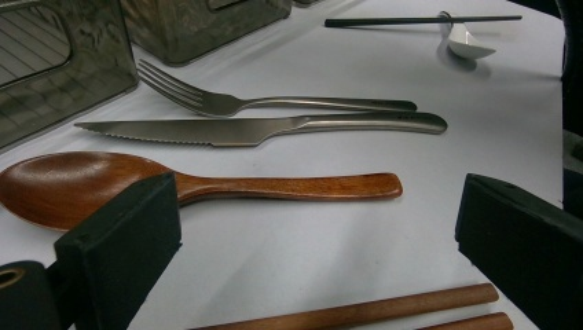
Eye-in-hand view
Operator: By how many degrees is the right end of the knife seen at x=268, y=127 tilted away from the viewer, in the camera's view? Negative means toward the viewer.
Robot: 17
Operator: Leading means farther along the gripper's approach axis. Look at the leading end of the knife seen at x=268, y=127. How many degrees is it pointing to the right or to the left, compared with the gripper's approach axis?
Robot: Right by 73°
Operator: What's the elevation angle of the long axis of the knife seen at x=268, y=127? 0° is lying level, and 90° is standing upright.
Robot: 0°
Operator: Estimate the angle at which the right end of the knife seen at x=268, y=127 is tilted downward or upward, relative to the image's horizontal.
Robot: Up by 3°
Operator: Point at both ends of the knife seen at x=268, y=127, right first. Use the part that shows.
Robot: x=446, y=117 and x=76, y=137
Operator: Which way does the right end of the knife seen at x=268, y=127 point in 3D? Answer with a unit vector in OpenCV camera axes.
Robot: (0.96, -0.09, 0.28)
